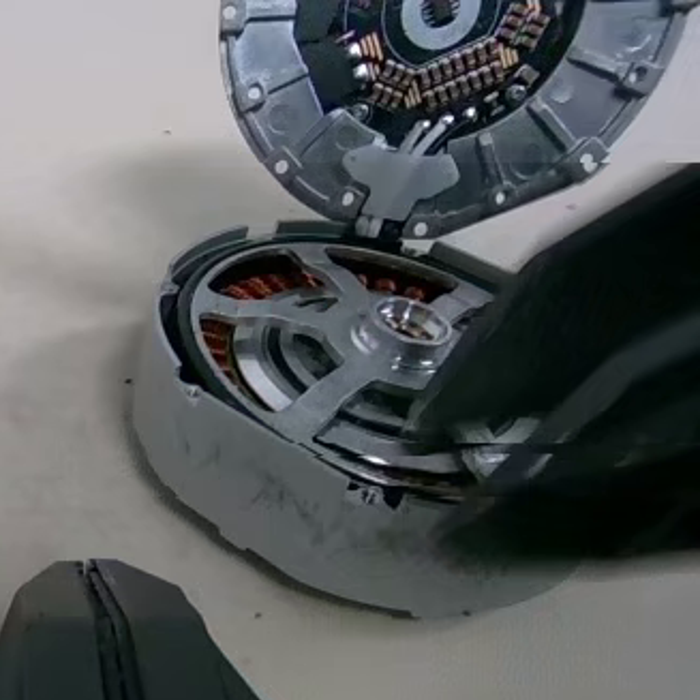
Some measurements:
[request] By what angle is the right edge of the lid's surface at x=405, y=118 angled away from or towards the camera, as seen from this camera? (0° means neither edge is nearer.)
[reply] 0 degrees.
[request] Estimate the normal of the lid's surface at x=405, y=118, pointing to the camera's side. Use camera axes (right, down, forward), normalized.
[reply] x=-0.05, y=0.21, z=-0.98
